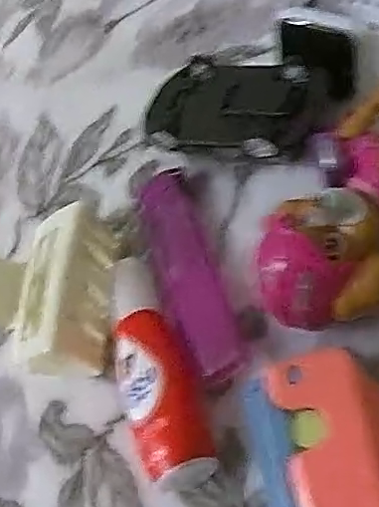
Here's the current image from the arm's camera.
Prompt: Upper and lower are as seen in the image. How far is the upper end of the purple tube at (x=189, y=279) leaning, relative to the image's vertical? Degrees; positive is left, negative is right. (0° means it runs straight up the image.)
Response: 20

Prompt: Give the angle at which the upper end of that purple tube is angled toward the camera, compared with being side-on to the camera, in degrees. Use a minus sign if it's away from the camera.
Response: -33

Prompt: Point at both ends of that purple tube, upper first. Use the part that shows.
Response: (x=156, y=174) and (x=230, y=382)

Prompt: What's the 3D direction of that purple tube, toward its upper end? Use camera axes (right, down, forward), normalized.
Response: x=-0.32, y=-0.76, z=0.57

